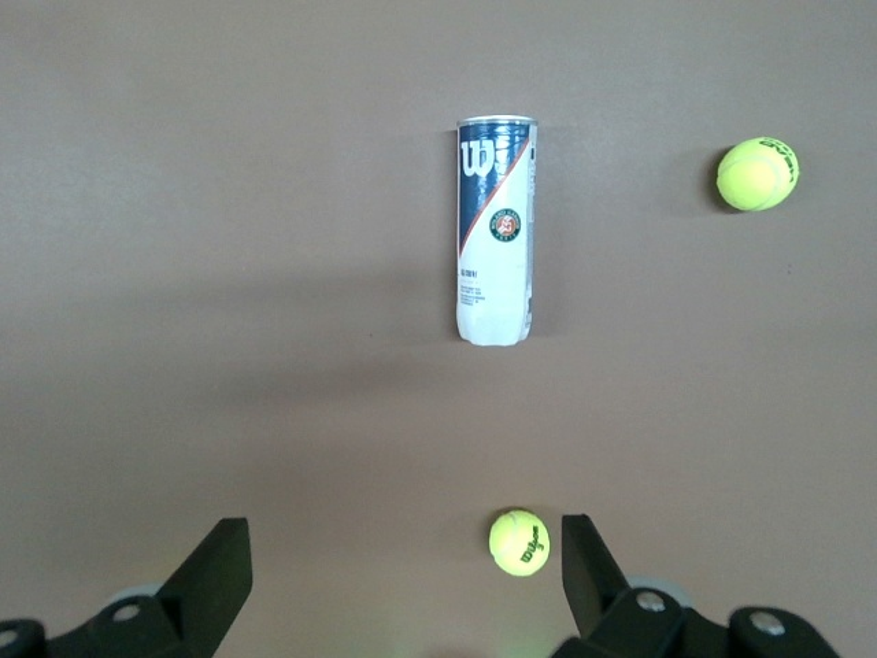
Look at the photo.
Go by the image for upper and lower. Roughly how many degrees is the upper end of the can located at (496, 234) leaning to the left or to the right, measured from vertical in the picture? to the right by 3°
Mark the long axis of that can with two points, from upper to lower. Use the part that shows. (501, 115) and (491, 345)
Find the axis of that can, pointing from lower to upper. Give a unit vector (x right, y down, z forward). [0.02, -0.97, -0.24]
